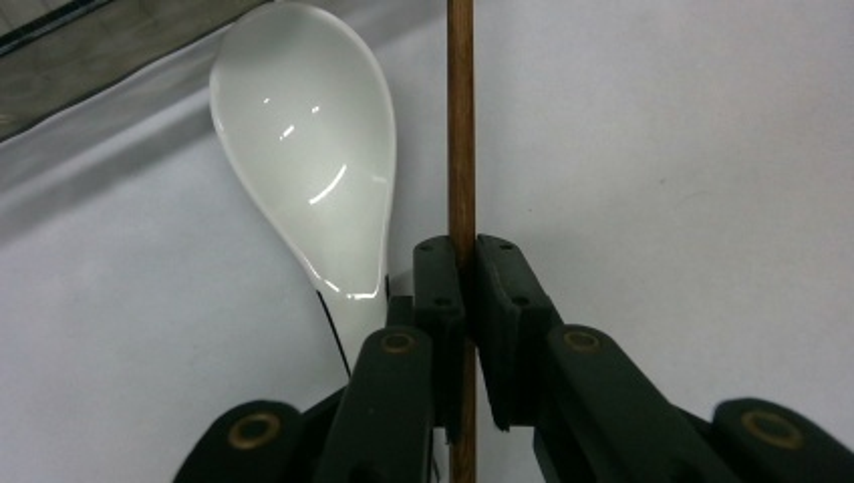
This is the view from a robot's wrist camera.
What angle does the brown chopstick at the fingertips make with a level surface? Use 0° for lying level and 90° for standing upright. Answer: 1 deg
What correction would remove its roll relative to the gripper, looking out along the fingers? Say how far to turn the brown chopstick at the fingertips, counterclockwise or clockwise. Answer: Turn it 1 deg clockwise
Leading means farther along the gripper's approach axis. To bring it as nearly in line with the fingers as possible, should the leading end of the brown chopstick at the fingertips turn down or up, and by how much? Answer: Turn it 75 deg down
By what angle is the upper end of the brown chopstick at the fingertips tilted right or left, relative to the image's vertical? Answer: 0 deg
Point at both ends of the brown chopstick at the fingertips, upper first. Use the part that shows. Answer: (461, 0) and (463, 304)
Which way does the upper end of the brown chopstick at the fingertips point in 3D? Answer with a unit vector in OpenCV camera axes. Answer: x=-0.01, y=-1.00, z=-0.04
